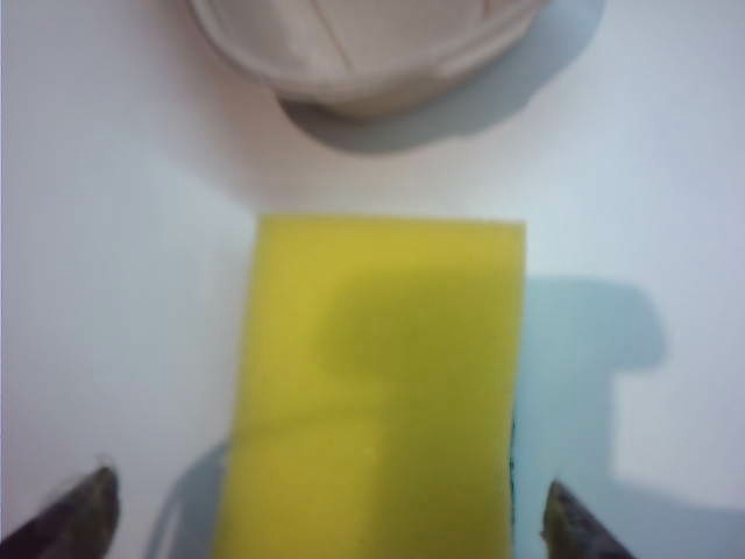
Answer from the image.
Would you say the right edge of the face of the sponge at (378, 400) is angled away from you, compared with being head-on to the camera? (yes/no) no
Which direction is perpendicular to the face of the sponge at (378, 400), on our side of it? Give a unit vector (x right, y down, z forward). (-0.23, -0.26, -0.94)
